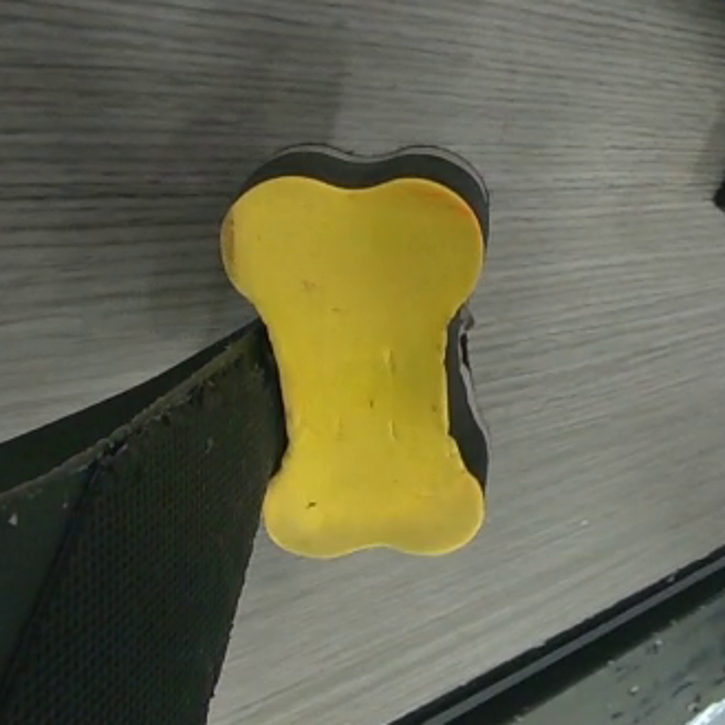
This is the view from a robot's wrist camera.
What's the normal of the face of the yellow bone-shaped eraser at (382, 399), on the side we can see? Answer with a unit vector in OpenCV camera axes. [-0.09, 0.54, -0.83]
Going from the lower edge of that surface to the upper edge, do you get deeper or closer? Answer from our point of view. Closer.
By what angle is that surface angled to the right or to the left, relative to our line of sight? 5° to the left.
